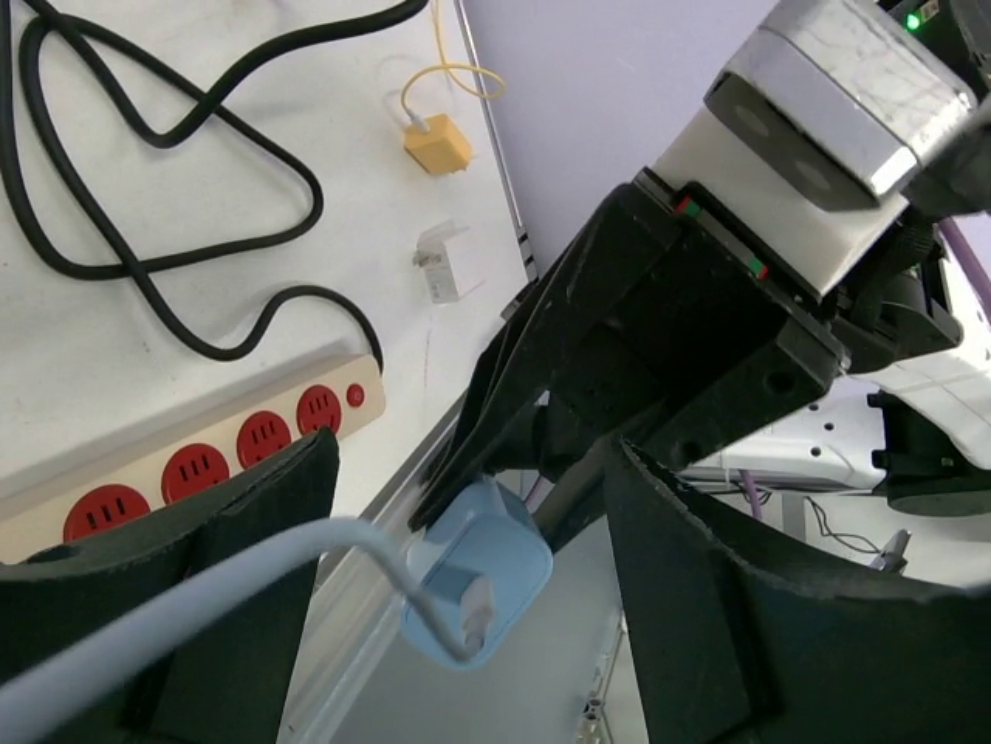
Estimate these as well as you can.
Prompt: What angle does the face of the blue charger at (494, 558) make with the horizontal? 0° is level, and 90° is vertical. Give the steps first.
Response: Normal (right, down, forward): [0.13, 0.00, -0.99]
Up: [0.88, -0.05, -0.47]
Result: 55 deg.

